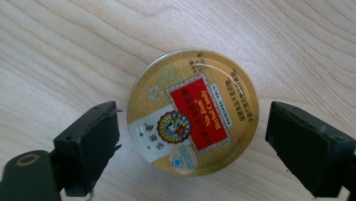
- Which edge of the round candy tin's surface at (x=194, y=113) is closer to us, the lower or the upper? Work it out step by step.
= Normal (right, down, forward): x=0.07, y=0.23, z=-0.97
Result: upper
